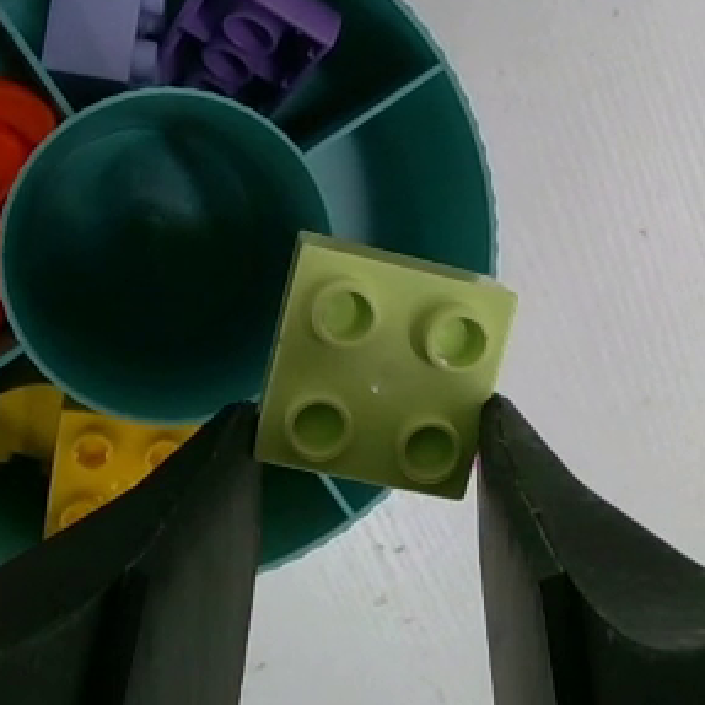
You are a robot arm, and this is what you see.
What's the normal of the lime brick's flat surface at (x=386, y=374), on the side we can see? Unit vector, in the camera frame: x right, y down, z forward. x=0.05, y=0.18, z=-0.98
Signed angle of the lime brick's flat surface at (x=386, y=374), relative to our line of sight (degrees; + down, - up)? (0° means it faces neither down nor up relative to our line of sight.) 12
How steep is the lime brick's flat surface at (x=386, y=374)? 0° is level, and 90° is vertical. 12°
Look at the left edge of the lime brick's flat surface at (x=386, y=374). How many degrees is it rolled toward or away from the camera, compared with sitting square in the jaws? toward by 6°
